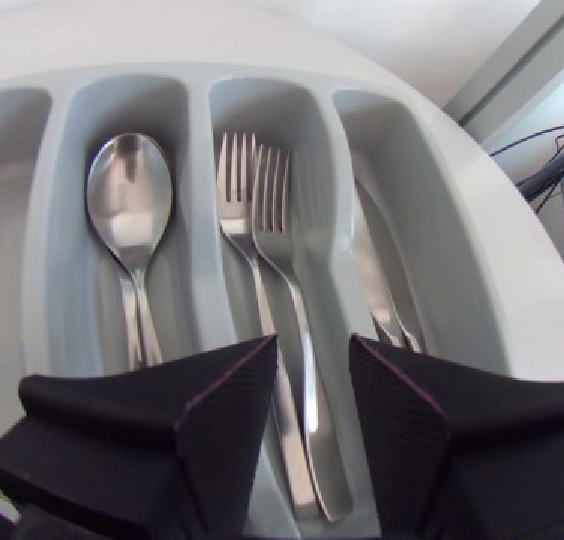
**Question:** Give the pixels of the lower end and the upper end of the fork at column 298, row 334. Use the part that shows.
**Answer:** column 344, row 518 and column 261, row 146

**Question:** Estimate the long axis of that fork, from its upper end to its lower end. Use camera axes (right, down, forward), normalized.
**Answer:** x=0.19, y=0.93, z=-0.33

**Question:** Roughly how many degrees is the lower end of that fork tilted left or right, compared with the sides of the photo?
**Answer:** 13 deg right

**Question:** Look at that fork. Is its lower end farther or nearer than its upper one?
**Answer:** nearer

